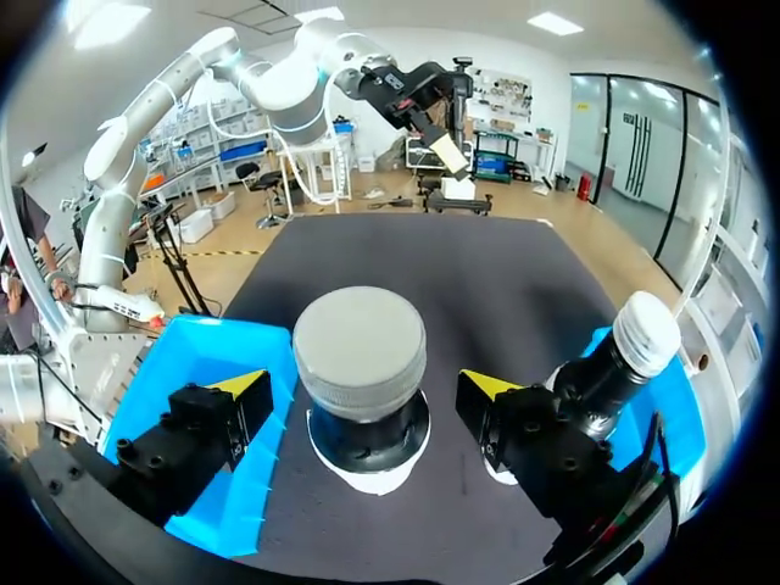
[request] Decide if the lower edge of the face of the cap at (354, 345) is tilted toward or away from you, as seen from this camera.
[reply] toward
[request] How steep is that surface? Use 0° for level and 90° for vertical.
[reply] 8 degrees
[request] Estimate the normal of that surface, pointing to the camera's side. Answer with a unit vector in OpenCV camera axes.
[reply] [-0.02, -0.67, -0.74]
